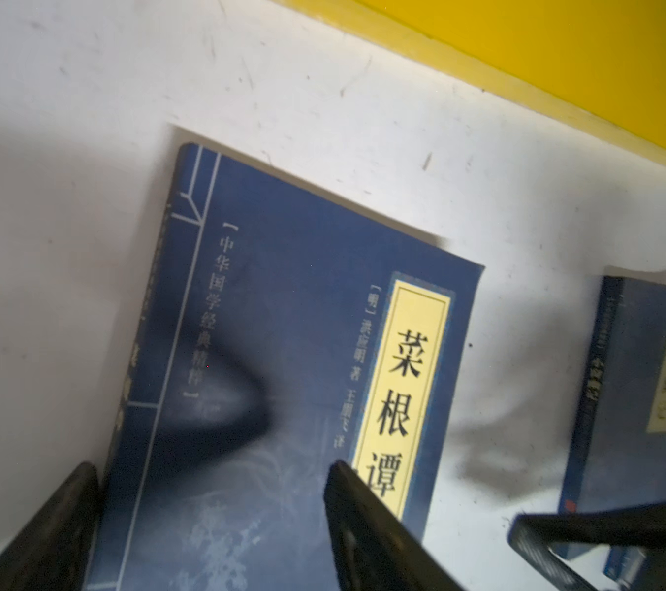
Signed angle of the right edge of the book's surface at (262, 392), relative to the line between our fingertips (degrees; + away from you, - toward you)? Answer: 21
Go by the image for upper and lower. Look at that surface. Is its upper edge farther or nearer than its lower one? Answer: nearer
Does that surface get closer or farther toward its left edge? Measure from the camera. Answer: closer
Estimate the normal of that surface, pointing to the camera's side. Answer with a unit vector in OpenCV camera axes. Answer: [0.66, 0.11, -0.74]
